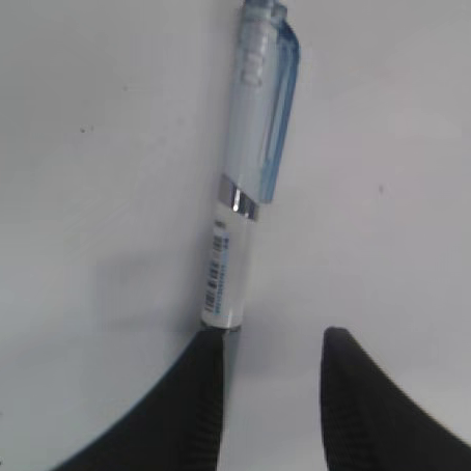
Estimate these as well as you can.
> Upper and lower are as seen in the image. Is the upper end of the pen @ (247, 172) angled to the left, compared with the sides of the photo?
No.
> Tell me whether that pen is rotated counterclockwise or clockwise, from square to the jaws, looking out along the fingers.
CW.
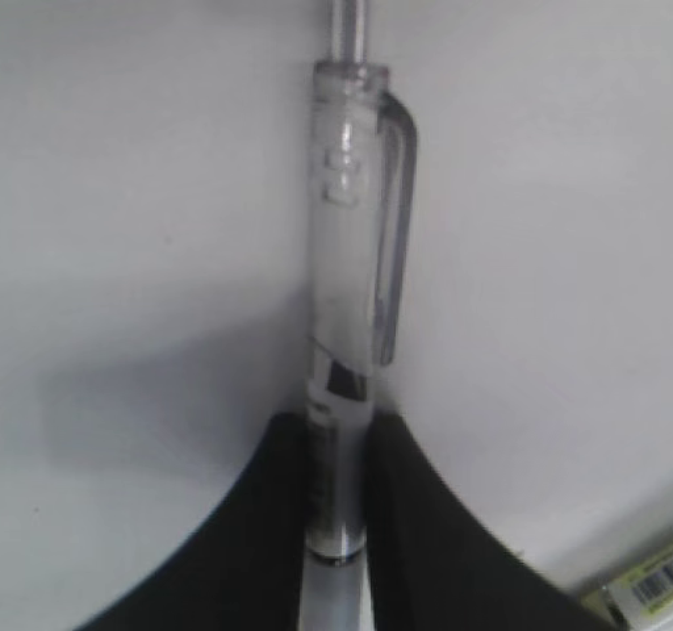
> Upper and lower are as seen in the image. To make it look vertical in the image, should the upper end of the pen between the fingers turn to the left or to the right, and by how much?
Turn it 4 deg left.
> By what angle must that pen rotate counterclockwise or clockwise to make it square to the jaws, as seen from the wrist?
Turn it 3 deg CCW.
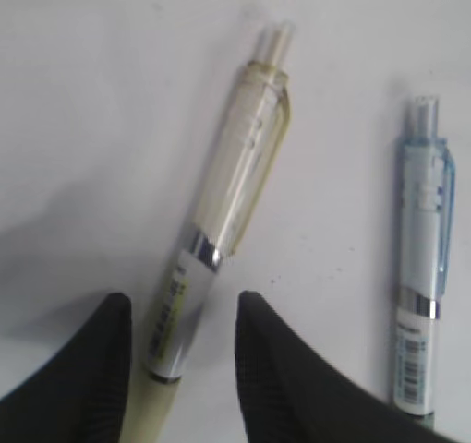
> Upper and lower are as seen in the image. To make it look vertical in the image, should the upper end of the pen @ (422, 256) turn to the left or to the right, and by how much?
Turn it 4 deg left.
